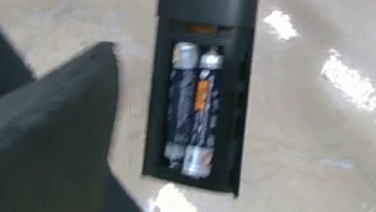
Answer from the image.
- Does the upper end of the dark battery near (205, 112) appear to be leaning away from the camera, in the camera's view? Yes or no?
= no
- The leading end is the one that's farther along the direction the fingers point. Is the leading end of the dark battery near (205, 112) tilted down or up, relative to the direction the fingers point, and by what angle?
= 38° up
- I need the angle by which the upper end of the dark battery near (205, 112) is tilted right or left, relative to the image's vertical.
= 8° right
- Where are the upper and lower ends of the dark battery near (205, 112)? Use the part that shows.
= (213, 49) and (196, 177)
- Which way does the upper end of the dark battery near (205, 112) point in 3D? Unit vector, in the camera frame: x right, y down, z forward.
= [0.12, -0.97, -0.19]
